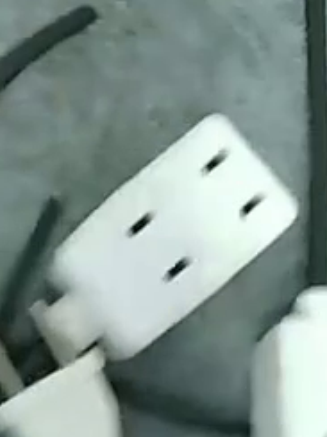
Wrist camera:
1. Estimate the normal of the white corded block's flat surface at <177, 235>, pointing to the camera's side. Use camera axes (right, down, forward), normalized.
[0.19, -0.23, -0.95]
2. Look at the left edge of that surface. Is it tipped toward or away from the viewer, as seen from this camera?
Toward the viewer
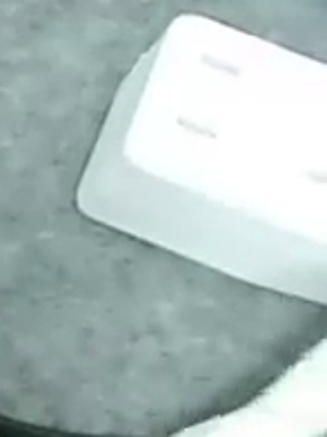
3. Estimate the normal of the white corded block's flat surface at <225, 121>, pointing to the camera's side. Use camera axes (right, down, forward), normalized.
[0.41, -0.41, -0.82]
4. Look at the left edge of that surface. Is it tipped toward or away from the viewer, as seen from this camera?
Toward the viewer
